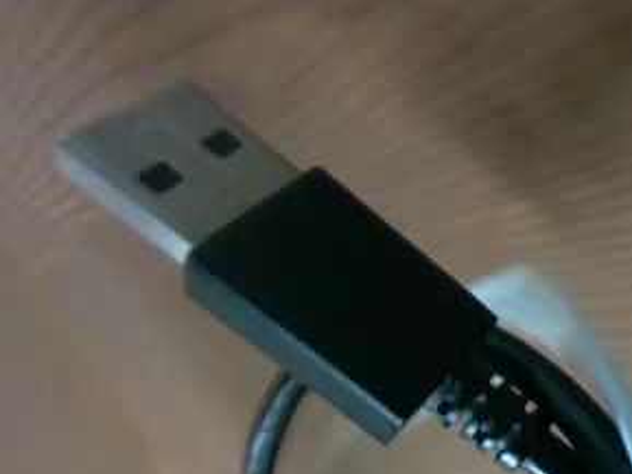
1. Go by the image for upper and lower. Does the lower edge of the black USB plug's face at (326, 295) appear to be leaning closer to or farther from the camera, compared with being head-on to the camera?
closer
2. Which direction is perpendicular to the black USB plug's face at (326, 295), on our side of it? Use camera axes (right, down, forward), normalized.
[-0.07, -0.57, -0.82]
